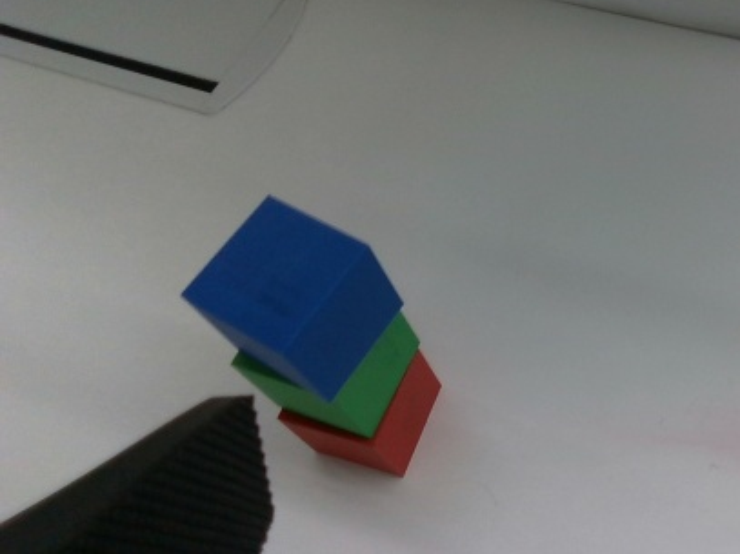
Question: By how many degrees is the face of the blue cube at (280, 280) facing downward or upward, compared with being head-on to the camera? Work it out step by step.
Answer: Normal (right, down, forward): x=-0.26, y=-0.47, z=-0.84
Result: 30° up

